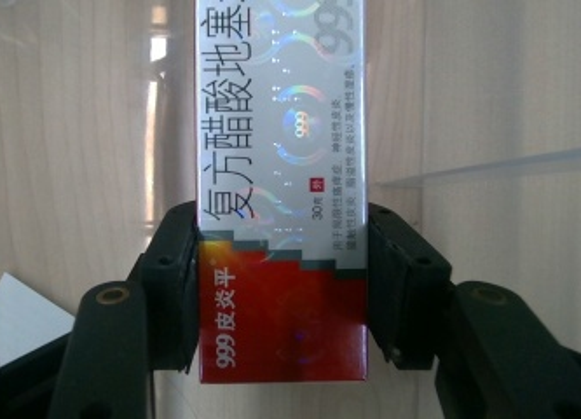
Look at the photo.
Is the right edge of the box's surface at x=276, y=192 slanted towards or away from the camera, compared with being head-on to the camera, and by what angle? Away by 6°
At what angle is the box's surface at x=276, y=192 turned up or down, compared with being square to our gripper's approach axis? Up by 16°
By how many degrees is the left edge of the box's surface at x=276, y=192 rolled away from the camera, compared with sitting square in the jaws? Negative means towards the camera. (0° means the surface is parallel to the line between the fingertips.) 0
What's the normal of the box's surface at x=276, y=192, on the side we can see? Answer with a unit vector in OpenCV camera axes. x=0.13, y=0.03, z=-0.99
